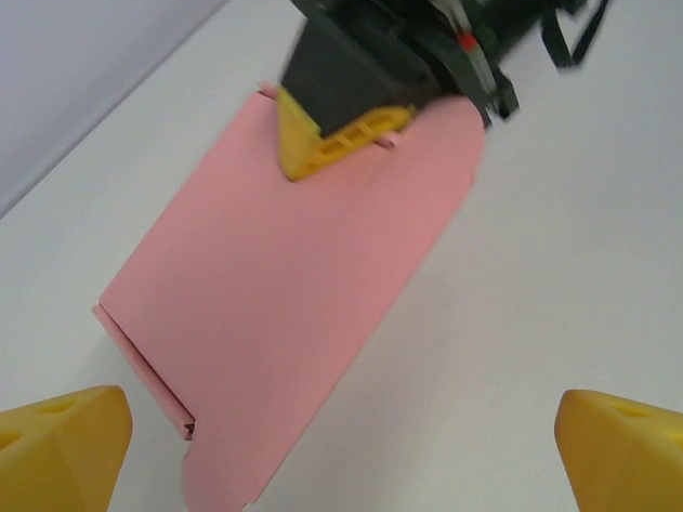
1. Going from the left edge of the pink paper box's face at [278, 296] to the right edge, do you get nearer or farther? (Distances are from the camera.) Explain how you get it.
Normal (right, down, forward): (-0.41, -0.32, -0.85)
Result: nearer
